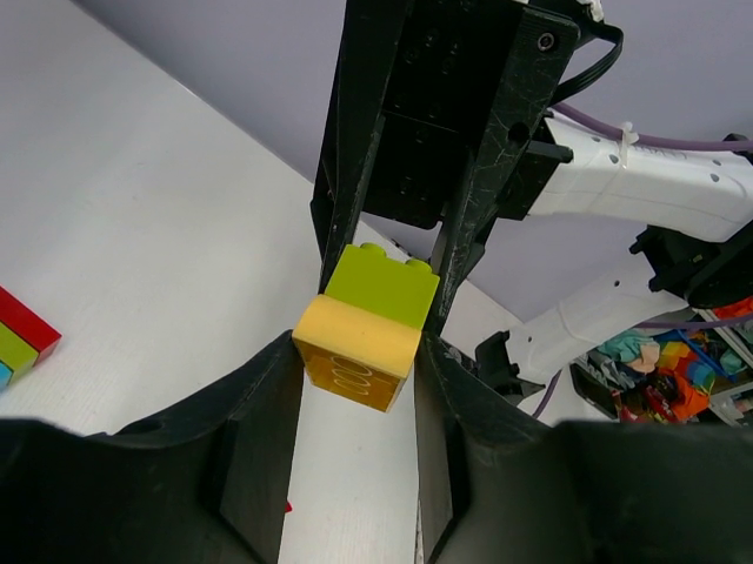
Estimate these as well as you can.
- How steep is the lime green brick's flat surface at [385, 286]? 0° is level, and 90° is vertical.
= 40°
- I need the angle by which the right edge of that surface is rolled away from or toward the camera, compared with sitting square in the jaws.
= away by 3°
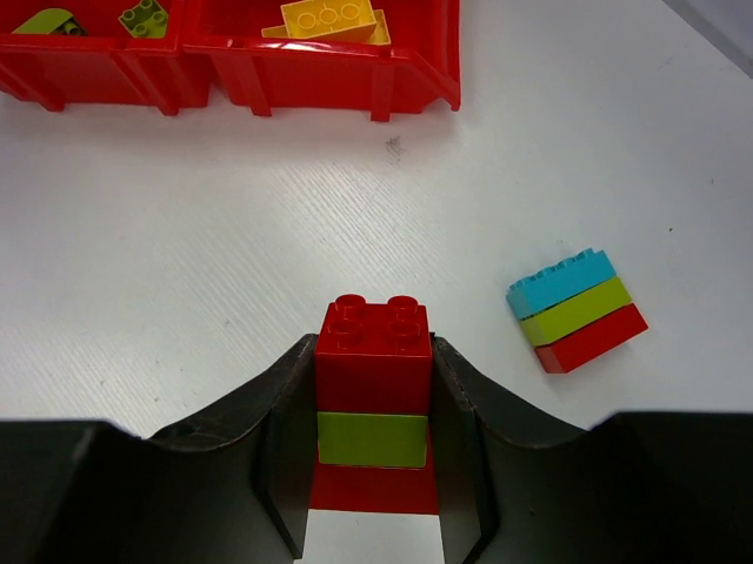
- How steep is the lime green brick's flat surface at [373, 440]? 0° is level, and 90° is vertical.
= 35°
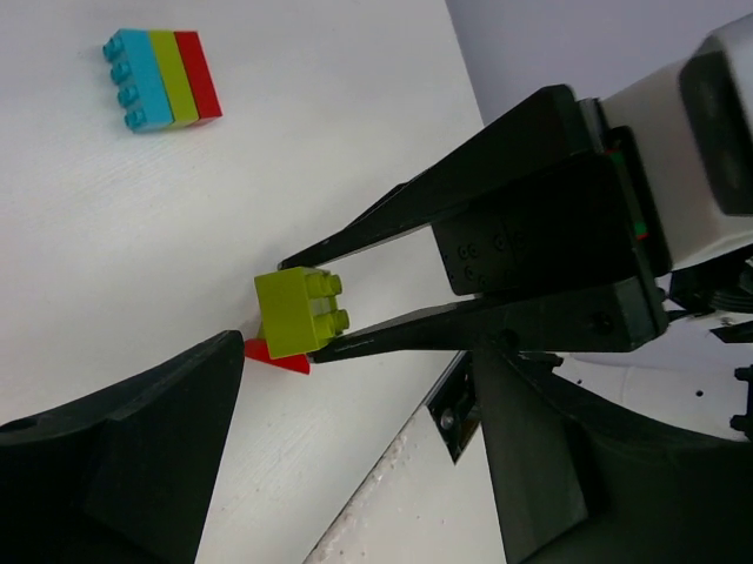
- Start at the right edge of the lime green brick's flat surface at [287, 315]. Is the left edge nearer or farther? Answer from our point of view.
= farther
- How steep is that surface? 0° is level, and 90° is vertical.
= 56°
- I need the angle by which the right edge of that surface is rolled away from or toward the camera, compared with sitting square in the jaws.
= toward by 10°
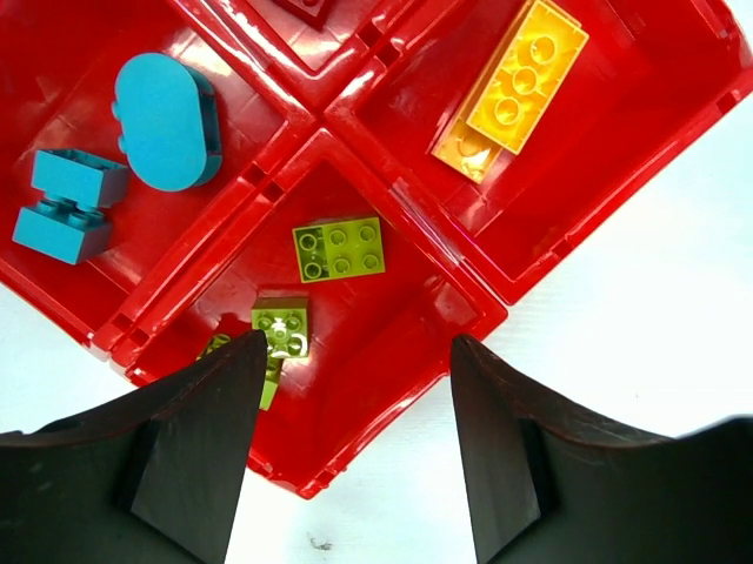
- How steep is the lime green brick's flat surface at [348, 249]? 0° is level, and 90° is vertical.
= 2°
